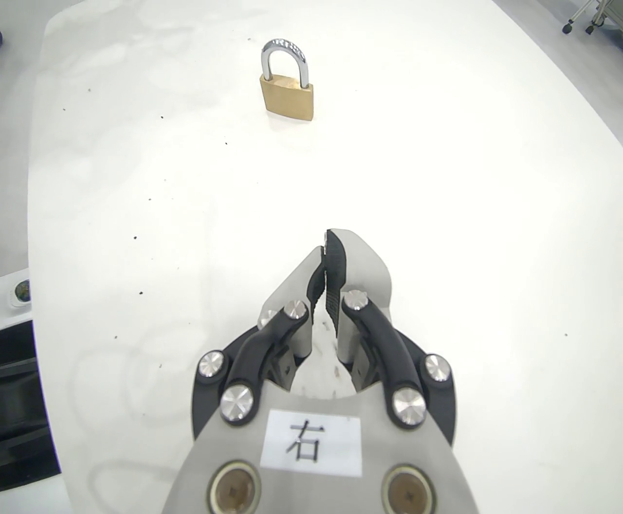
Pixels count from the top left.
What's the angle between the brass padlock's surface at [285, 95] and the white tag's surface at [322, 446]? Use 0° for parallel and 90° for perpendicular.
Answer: 61 degrees
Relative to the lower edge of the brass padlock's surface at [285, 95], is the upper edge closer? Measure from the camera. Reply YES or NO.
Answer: YES
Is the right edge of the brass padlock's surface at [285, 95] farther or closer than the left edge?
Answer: closer
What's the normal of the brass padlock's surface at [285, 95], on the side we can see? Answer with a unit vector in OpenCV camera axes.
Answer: [-0.30, 0.88, -0.36]
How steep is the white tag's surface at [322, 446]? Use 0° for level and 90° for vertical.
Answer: 39 degrees
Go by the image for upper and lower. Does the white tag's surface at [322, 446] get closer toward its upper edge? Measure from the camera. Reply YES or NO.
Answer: NO
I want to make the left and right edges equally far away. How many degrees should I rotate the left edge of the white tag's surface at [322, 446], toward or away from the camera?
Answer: turn it 1 degree toward the camera
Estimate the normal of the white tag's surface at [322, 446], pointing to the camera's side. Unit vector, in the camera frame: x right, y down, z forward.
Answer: [-0.04, -0.81, -0.59]
